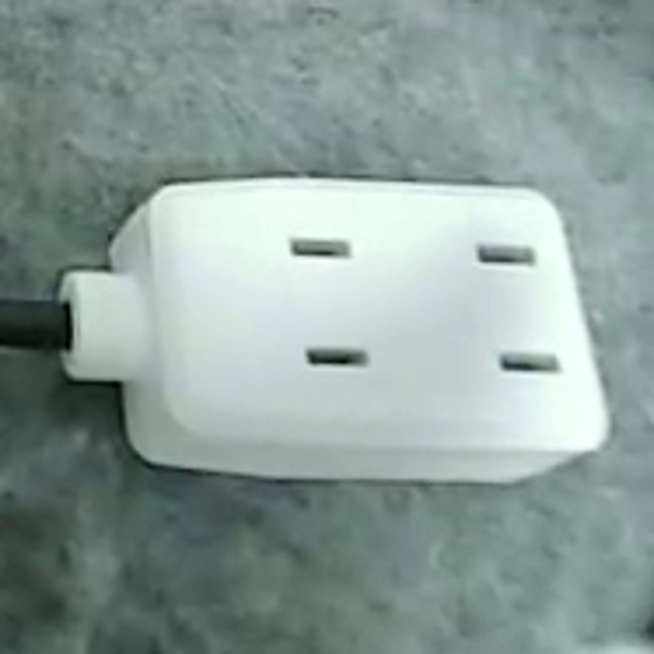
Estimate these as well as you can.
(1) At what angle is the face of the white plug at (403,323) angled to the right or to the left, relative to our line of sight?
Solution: 24° right.
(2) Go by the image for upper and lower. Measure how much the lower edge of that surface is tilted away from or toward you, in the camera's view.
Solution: 19° toward.
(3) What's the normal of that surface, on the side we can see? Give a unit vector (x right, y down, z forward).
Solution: [0.36, -0.29, -0.89]
